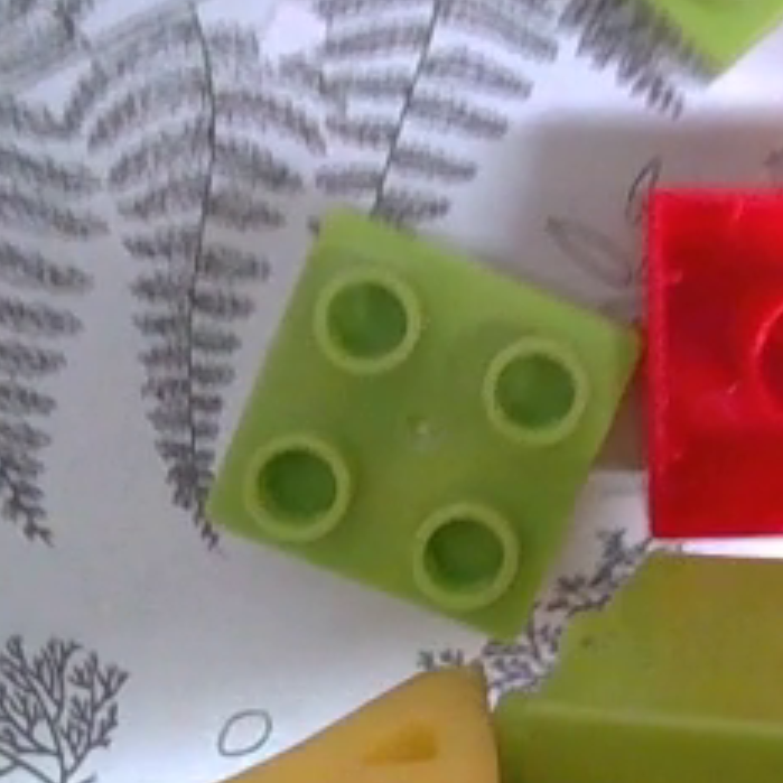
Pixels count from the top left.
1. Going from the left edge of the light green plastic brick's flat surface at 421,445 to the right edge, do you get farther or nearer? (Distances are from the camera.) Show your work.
Normal (right, down, forward): (-0.16, 0.09, -0.98)
Result: Nearer.
